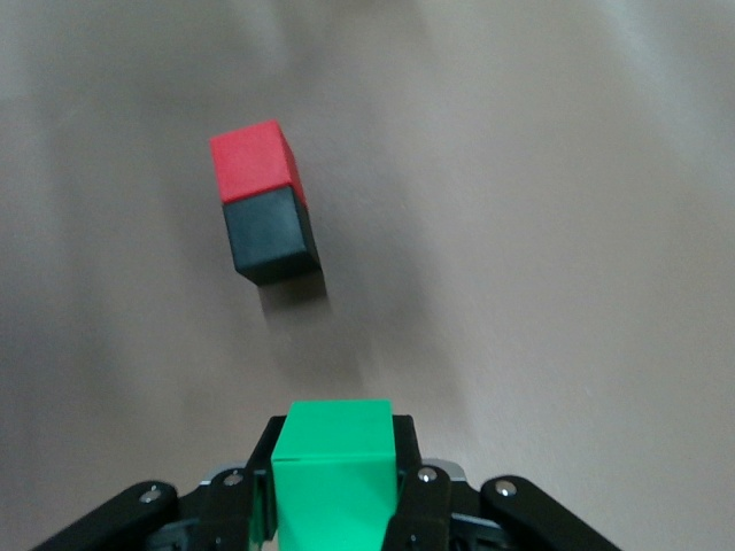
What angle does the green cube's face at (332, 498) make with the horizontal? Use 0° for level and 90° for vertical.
20 deg

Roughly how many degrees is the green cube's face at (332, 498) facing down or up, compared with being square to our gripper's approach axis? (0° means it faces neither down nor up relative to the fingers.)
2 deg down

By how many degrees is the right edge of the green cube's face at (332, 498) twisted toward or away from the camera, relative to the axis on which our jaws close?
2 deg away

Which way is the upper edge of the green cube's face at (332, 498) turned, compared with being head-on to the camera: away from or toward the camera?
Toward

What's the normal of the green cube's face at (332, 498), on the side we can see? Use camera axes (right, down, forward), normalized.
[0.04, 0.15, -0.99]

